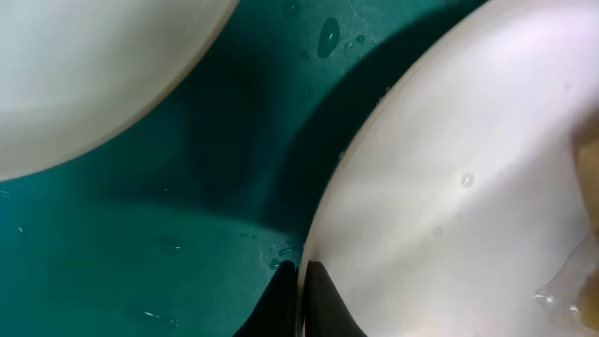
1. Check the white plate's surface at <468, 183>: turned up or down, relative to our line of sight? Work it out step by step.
Normal (right, down, forward): x=0.16, y=0.30, z=-0.94
Result: down
